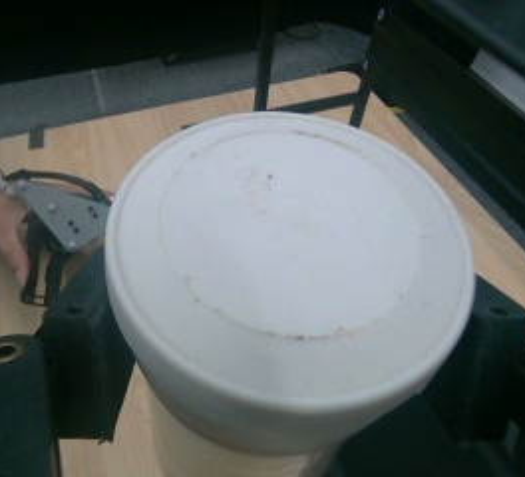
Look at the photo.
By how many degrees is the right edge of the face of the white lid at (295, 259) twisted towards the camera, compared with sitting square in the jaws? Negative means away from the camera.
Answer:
-3
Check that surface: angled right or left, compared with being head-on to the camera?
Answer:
Right.
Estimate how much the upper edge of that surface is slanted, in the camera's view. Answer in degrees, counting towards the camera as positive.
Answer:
-35
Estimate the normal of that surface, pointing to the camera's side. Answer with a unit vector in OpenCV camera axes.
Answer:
(0.12, -0.60, -0.79)
